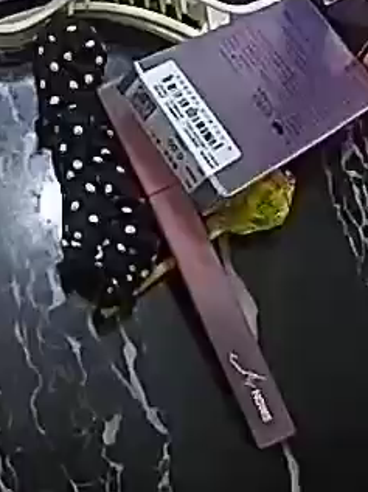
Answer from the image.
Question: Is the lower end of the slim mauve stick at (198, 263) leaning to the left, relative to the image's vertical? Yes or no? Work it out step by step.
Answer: Ends: lower (285, 445); upper (109, 81)
Result: no

